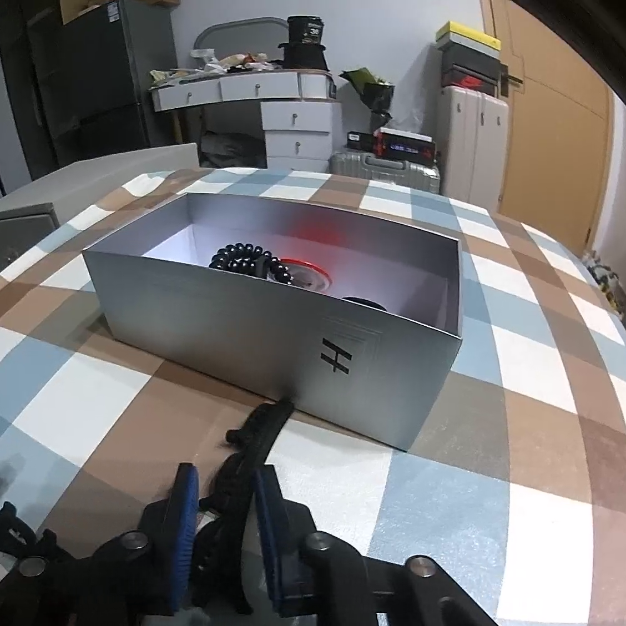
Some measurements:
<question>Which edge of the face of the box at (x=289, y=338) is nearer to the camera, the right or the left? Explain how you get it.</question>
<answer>Normal (right, down, forward): x=-0.36, y=0.51, z=-0.78
Result: Right</answer>
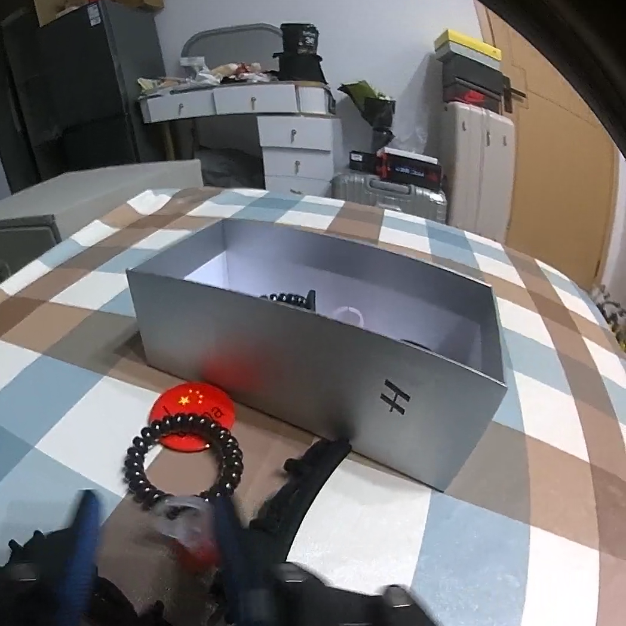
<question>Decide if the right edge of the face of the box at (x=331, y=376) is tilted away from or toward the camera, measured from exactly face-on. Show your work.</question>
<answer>Normal (right, down, forward): x=-0.35, y=0.43, z=-0.83
Result: Toward</answer>
